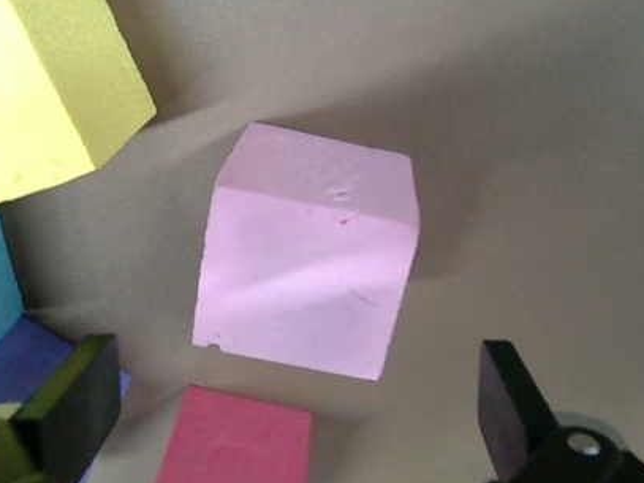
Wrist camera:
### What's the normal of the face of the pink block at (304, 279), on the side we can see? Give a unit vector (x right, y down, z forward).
x=-0.04, y=0.49, z=-0.87

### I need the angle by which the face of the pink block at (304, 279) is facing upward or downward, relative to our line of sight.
down by 33 degrees

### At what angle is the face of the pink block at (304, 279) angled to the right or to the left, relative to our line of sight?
left by 5 degrees

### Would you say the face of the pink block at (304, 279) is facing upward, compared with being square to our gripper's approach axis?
no

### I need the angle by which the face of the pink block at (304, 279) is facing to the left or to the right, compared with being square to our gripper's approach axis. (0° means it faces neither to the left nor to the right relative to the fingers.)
left by 1 degree

